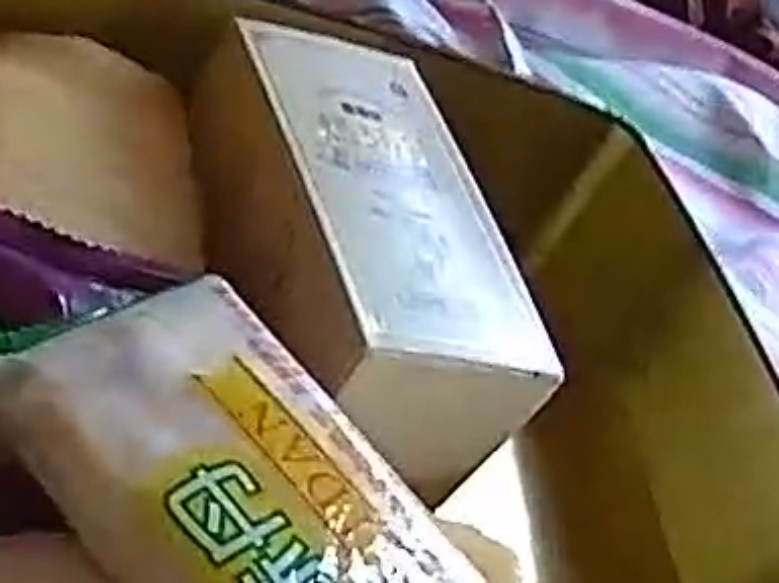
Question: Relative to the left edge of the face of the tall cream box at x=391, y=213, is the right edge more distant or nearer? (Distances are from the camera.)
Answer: more distant

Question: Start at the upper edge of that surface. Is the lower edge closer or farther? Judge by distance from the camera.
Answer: closer

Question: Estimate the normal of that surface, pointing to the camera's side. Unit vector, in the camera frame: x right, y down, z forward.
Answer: (0.51, -0.64, -0.57)

